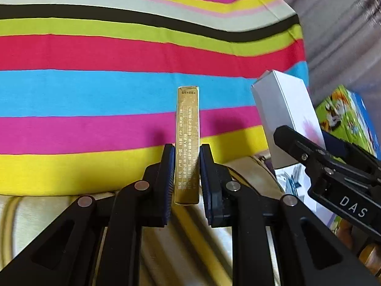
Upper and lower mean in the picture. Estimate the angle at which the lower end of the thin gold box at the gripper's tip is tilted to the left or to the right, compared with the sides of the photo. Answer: left by 1°
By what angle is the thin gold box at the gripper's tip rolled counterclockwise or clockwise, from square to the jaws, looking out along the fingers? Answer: CW by 2°
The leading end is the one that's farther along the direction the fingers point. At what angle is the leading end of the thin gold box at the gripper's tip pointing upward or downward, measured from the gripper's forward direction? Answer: up by 48°
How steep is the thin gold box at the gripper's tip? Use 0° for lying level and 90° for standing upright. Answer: 7°
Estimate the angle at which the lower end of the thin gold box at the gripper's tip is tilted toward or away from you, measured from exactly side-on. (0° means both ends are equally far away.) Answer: toward by 14°
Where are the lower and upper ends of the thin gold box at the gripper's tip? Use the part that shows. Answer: column 185, row 204 and column 188, row 86
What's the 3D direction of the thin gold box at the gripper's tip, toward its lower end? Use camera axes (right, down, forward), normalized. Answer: (-0.01, 0.97, -0.24)
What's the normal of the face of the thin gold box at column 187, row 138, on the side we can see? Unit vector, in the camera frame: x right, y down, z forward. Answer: (-0.06, -0.22, -0.97)
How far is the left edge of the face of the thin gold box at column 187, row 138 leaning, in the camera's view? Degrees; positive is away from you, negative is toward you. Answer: 5
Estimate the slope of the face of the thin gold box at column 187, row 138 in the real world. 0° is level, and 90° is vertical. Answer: 33°
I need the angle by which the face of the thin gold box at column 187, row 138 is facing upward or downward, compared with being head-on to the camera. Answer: up by 14°
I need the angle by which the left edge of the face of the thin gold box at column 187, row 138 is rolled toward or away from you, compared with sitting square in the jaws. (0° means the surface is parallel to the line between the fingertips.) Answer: away by 6°
